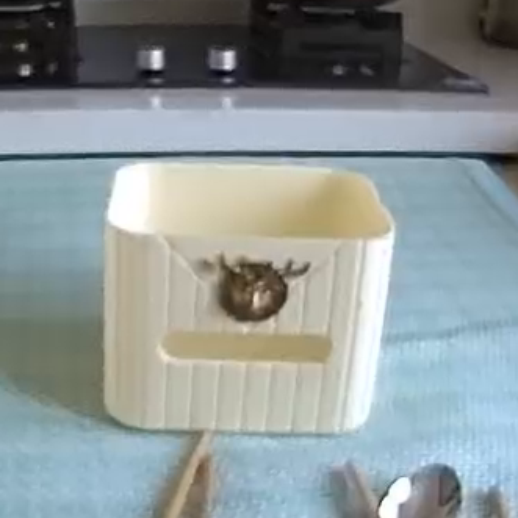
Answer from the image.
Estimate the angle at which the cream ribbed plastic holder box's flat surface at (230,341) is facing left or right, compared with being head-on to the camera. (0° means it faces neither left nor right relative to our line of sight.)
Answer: Right by 2 degrees
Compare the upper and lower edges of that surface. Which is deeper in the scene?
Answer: Lower
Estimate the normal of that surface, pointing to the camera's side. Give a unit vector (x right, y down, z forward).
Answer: [0.06, 0.41, -0.91]
